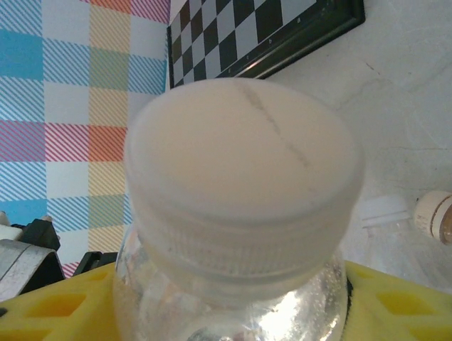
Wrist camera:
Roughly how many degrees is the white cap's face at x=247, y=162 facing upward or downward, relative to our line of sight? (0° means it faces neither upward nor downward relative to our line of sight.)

39° up

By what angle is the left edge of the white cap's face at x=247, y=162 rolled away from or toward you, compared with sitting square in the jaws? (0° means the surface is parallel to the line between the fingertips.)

4° toward

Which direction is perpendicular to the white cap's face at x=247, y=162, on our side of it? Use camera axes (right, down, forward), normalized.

[0.06, -0.60, -0.80]

